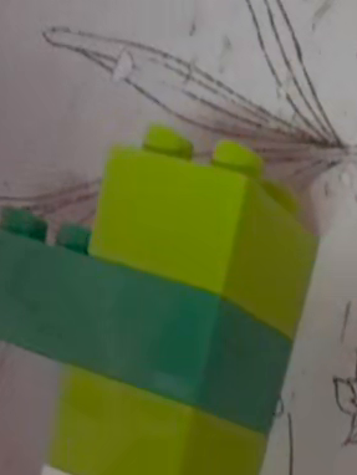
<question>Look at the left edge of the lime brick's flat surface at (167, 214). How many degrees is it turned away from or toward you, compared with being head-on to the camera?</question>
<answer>35° away from me</answer>
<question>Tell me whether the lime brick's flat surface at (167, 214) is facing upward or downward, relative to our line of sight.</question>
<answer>upward</answer>
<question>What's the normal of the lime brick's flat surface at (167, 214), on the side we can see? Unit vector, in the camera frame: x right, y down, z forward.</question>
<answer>x=-0.53, y=-0.32, z=-0.79</answer>
